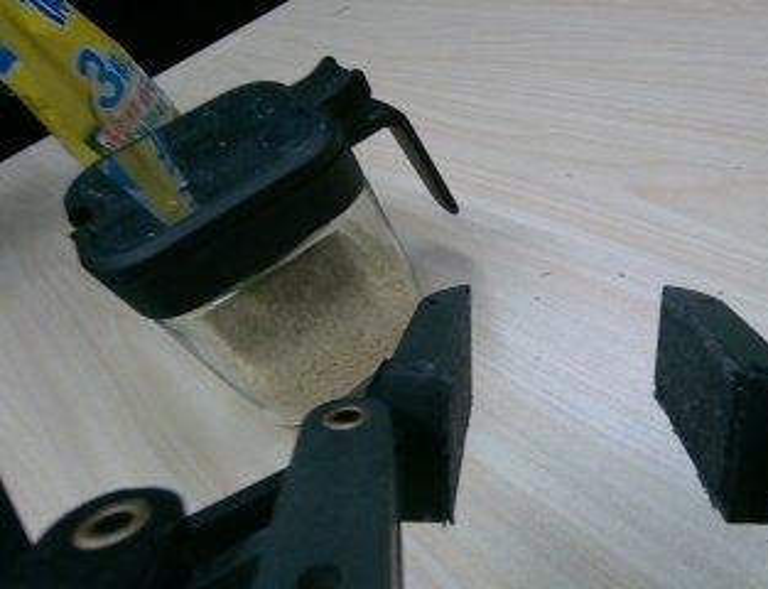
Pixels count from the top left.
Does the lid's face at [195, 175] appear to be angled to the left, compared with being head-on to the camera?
yes

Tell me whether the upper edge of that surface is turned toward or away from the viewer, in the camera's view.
away

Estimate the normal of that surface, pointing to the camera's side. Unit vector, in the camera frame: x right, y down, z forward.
(-0.40, -0.63, -0.67)

